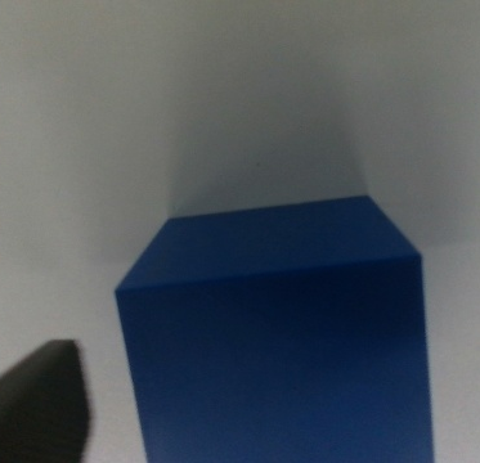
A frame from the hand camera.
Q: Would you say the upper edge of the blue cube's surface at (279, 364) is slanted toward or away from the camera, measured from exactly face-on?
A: Toward.
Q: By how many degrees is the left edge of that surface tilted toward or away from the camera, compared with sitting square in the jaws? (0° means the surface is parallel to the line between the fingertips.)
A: 0 deg.
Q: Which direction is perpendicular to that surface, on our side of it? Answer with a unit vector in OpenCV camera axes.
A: x=-0.06, y=0.22, z=-0.97
